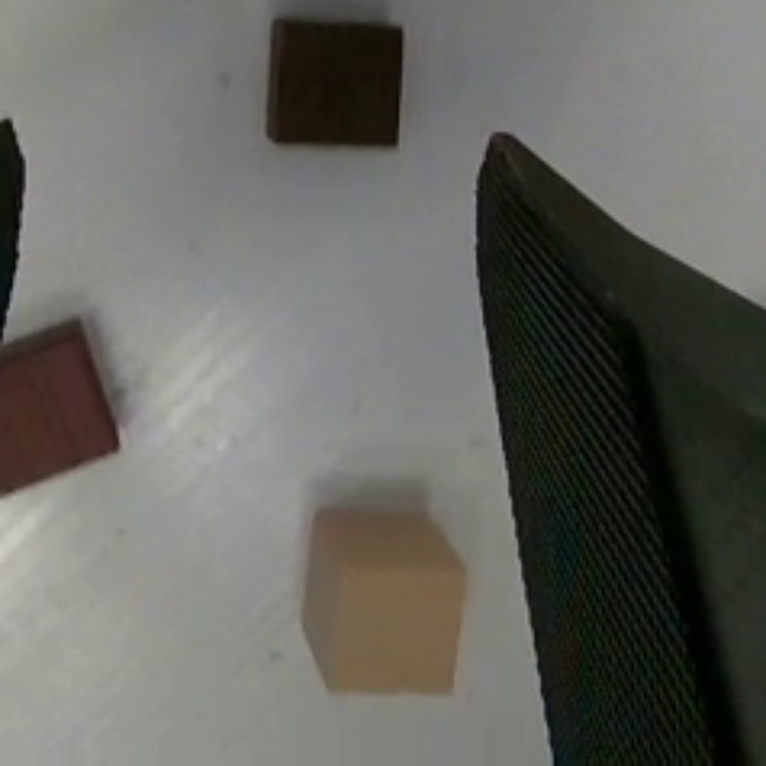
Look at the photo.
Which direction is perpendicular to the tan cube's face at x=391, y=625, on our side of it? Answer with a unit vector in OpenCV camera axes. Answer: (0.24, 0.29, -0.93)
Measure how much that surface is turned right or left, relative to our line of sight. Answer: Right by 16 deg.
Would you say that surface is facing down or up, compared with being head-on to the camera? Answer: Down.
